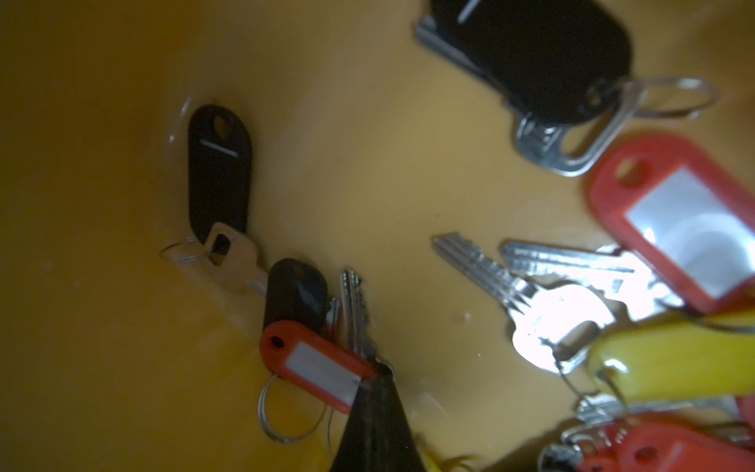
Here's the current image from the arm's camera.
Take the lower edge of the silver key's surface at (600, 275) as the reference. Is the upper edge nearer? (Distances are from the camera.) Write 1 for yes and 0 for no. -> 1
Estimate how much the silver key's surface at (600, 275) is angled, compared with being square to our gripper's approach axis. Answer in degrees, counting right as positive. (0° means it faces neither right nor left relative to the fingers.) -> -14
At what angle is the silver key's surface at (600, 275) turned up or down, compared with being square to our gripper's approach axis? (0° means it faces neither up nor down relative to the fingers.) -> 10° up.
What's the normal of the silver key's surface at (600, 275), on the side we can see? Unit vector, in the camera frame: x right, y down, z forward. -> x=-0.24, y=0.28, z=-0.93
